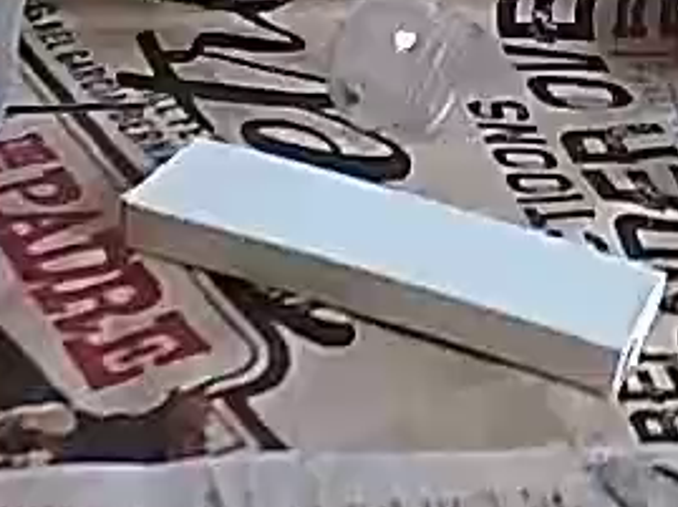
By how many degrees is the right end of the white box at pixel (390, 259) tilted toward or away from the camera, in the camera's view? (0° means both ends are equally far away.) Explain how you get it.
Ends: right (650, 340); left (128, 186)
Axis, left to right (right, down, forward): (0.92, 0.27, -0.28)
Result: 15 deg toward the camera
